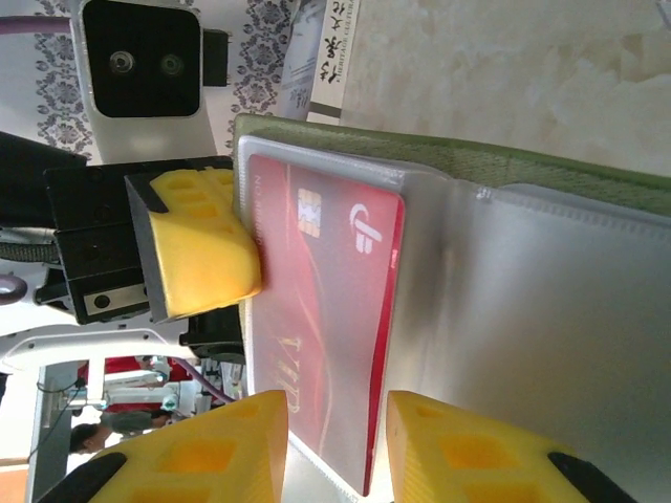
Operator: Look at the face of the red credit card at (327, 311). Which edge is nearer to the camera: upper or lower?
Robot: Upper.
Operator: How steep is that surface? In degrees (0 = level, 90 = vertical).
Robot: 24°.
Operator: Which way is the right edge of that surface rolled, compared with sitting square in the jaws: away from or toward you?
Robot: Toward.
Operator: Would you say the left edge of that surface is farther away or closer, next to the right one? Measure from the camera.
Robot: Farther away.
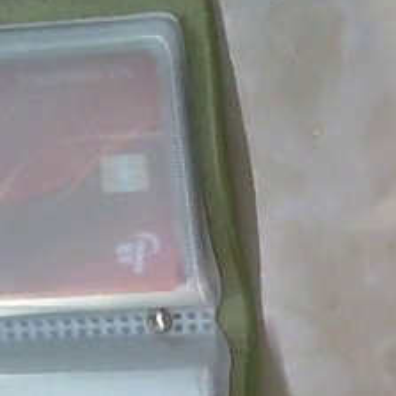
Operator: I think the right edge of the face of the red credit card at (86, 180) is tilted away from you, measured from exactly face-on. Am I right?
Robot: No.
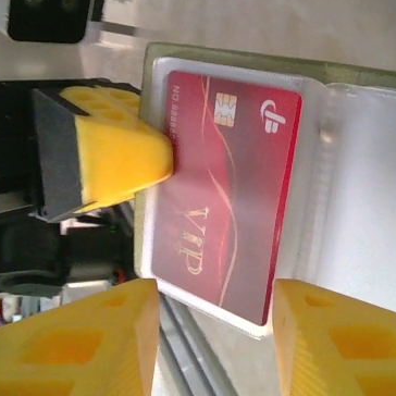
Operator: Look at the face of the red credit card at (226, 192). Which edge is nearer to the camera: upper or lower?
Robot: Upper.
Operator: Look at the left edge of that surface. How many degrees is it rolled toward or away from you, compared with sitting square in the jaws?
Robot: Away by 35°.
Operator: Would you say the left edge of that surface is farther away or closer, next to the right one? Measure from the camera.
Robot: Farther away.
